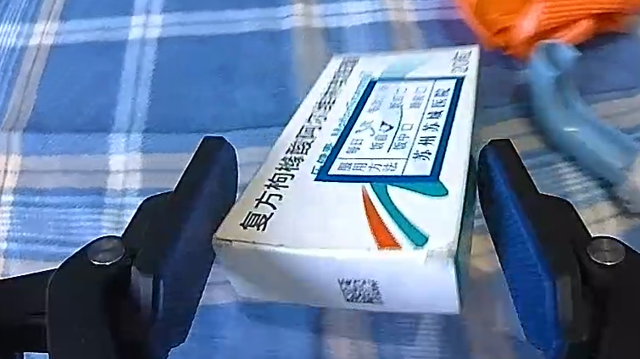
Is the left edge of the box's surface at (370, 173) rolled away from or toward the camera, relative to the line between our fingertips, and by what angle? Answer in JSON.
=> {"direction": "away", "degrees": 8}
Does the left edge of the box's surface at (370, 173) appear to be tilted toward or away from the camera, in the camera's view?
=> Away
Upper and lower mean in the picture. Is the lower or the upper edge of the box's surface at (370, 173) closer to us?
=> The lower edge
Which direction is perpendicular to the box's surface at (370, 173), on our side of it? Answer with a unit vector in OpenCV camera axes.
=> x=-0.17, y=-0.75, z=-0.63
